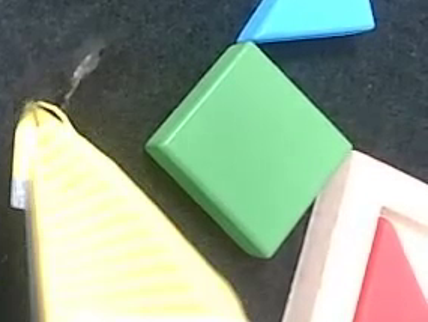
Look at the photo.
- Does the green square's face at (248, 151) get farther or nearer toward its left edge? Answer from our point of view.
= nearer
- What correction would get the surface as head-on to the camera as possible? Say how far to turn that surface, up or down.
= turn it 2° down
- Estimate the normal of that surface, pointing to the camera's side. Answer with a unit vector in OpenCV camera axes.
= x=0.50, y=-0.01, z=-0.87
